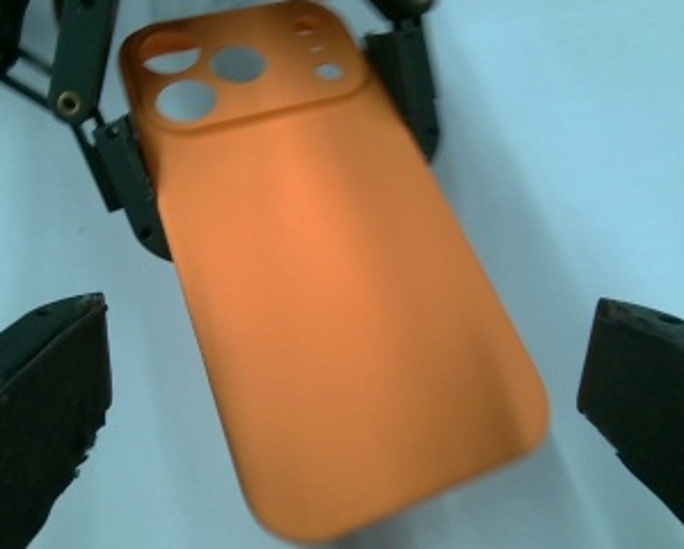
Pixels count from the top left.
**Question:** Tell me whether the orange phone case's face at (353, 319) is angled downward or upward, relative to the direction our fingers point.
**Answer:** upward

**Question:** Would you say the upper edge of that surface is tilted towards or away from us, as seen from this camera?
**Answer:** away from us

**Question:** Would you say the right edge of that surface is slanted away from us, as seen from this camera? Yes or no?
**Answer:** yes

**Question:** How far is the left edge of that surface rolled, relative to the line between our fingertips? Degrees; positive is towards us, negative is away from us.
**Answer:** 3

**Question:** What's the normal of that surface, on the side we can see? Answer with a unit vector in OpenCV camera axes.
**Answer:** x=0.13, y=-0.44, z=-0.89

